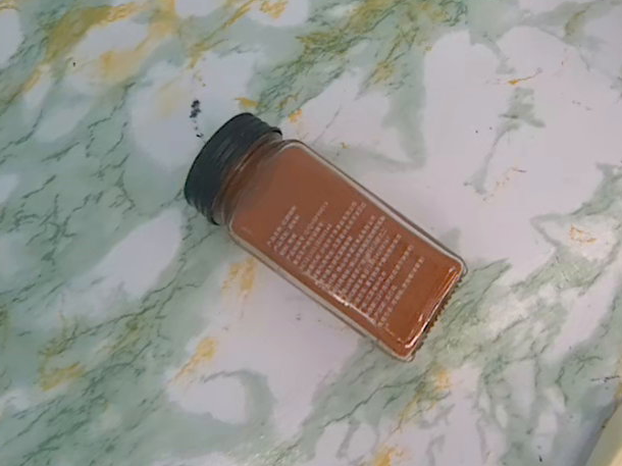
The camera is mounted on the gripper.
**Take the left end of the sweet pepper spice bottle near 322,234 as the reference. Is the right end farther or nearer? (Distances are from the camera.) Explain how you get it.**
Ends: right 433,323; left 207,141
Axis, left to right (right, down, forward): x=0.77, y=0.60, z=-0.22
Result: nearer

